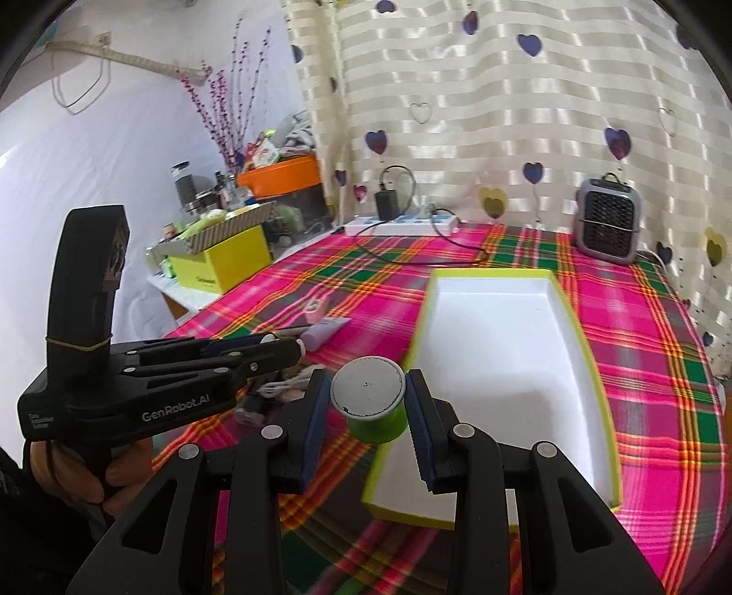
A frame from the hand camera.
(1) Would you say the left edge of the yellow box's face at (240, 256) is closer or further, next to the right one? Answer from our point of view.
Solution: Closer.
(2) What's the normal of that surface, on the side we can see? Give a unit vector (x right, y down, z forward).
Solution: (0.83, 0.12, -0.54)
